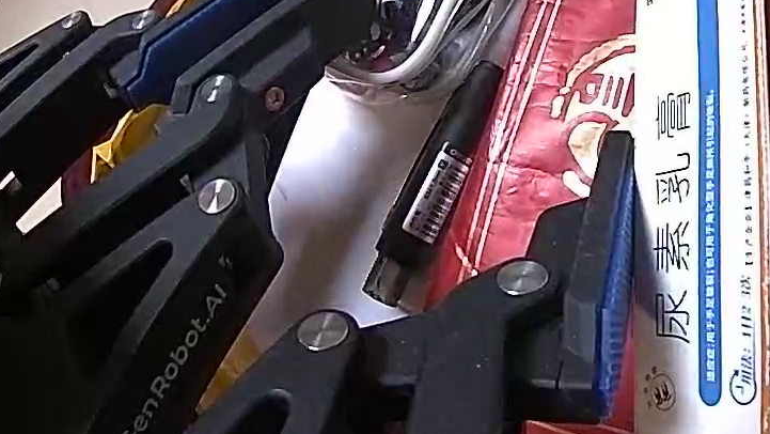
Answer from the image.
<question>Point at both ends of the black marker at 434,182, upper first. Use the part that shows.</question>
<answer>493,63 and 379,301</answer>
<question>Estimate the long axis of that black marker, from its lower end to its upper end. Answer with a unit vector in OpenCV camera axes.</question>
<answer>(0.44, -0.89, -0.09)</answer>
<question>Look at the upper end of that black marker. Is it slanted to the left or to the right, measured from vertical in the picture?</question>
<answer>Right.</answer>
